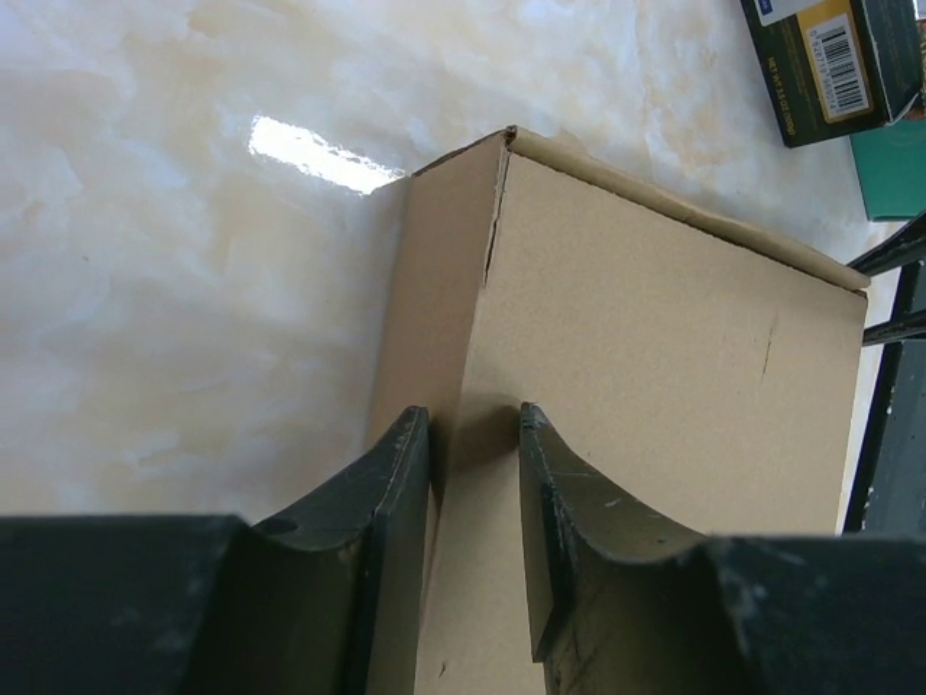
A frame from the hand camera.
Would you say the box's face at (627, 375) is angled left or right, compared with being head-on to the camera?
right
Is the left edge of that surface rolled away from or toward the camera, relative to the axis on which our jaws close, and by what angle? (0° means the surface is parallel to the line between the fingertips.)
toward by 30 degrees
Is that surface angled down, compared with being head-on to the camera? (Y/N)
Y
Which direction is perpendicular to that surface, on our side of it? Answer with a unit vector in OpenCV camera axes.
x=0.47, y=0.07, z=-0.88
